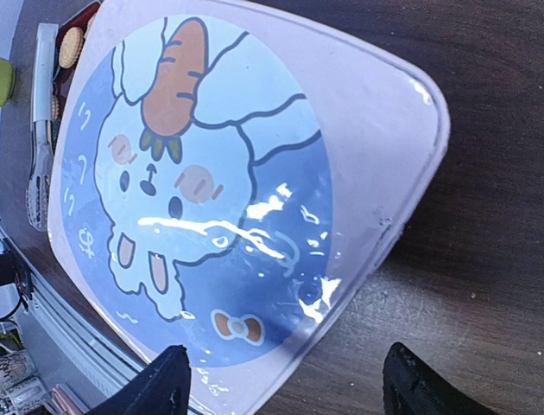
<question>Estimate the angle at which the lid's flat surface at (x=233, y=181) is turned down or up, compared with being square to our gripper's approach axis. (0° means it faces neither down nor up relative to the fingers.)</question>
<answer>Up by 15 deg</answer>
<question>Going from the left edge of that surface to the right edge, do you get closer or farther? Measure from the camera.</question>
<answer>Closer</answer>
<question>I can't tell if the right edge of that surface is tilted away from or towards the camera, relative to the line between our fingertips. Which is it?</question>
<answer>Towards</answer>
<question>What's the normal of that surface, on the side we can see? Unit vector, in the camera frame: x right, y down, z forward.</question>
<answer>(-0.40, 0.16, -0.90)</answer>
